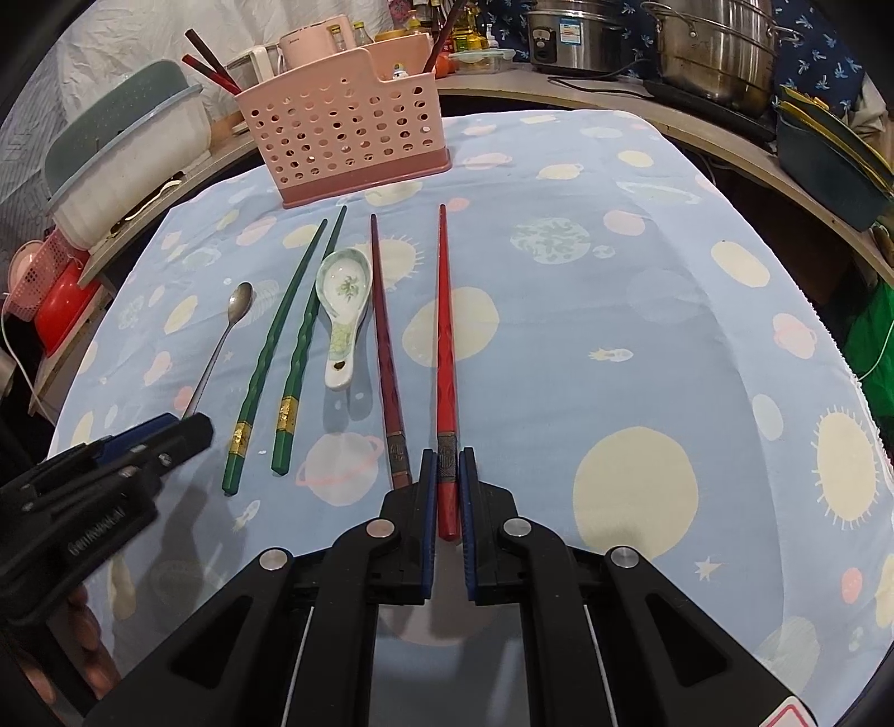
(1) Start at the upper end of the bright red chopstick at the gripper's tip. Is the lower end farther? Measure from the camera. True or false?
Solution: False.
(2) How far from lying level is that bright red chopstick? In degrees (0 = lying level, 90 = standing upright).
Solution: 4 degrees.
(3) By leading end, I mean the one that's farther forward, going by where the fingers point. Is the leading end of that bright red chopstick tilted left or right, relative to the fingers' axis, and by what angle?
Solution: Left by 2 degrees.
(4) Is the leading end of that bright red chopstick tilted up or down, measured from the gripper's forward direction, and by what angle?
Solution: Up by 36 degrees.
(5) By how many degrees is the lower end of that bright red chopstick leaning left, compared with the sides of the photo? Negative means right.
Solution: -1
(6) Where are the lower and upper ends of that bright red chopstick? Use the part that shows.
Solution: column 449, row 542 and column 442, row 204
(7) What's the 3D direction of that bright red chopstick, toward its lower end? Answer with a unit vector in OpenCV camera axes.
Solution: (0.02, 0.76, -0.65)
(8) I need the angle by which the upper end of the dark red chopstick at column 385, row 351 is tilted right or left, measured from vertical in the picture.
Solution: Left by 6 degrees.
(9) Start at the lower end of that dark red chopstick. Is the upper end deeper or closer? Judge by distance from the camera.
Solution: Deeper.
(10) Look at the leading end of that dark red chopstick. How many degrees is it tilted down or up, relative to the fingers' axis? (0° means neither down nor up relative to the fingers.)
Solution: Up by 40 degrees.
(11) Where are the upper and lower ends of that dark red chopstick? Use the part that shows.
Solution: column 373, row 214 and column 403, row 488
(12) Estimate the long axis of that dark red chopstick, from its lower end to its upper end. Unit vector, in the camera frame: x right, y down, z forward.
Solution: (-0.19, -0.78, 0.60)
